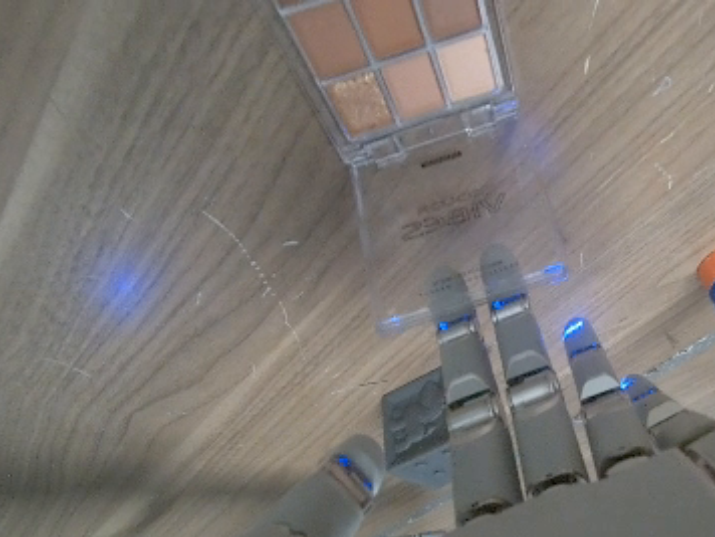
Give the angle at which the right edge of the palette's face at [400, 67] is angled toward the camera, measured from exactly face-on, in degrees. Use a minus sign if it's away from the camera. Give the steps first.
Normal (right, down, forward): x=0.00, y=0.70, z=-0.72
Result: -2

